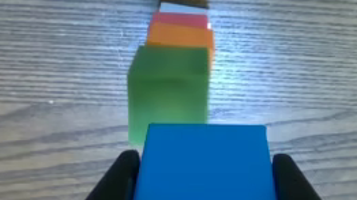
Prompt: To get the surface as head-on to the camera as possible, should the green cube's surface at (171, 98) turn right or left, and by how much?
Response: Turn it 1 deg right

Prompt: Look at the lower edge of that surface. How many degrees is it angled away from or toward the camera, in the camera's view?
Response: 19 deg away

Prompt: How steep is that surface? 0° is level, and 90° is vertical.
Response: 6 deg

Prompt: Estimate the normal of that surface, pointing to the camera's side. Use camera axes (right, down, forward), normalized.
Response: x=0.00, y=0.33, z=-0.95

